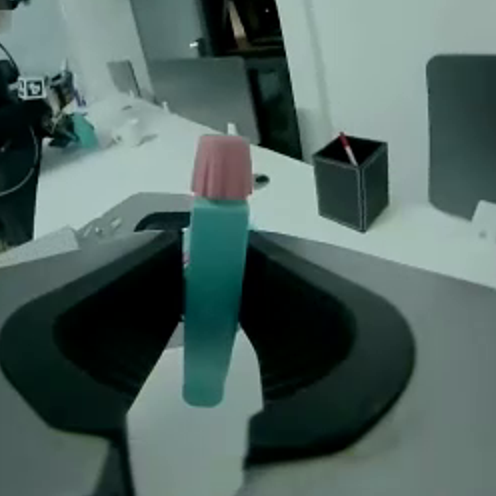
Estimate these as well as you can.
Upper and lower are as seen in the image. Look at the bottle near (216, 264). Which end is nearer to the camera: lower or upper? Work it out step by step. Ends: upper (226, 136); lower (202, 406)
Axis, lower to upper (right, down, forward): [0.09, -0.90, -0.43]
Result: the upper end
